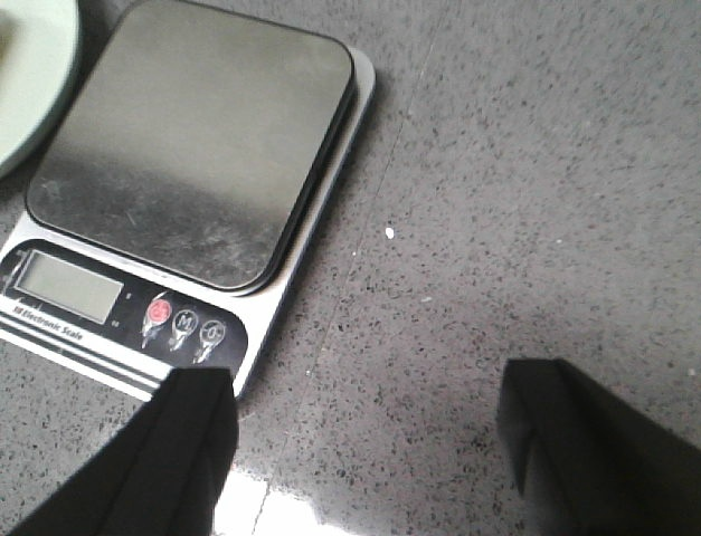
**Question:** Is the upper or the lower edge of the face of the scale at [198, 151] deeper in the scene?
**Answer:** the upper edge

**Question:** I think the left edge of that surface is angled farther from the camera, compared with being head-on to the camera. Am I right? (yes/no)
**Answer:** yes

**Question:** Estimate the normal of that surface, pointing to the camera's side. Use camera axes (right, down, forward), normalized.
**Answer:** (-0.11, -0.27, -0.96)

